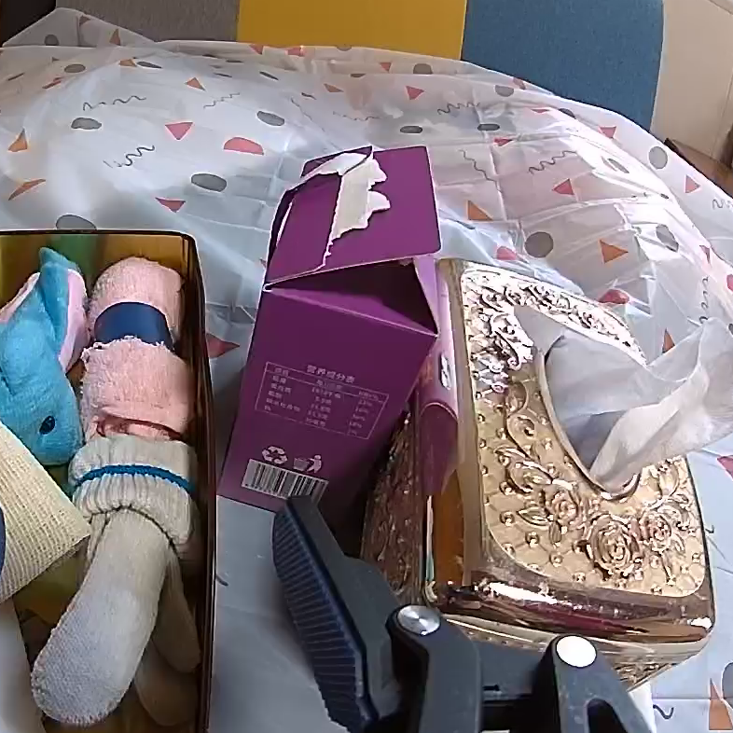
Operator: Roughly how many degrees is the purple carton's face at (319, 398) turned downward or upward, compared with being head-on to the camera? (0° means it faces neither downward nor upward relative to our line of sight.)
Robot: 44° down.
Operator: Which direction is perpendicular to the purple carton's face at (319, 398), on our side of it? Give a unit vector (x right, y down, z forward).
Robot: [-0.03, 0.65, -0.76]
